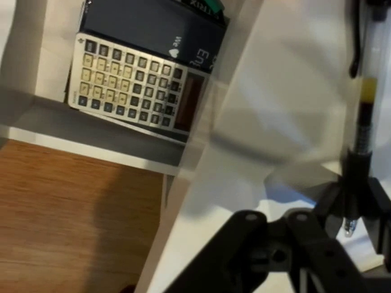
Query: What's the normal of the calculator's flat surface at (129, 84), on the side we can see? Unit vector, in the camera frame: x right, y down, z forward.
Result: [0.04, 0.47, -0.88]
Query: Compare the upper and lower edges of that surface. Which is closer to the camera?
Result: the upper edge
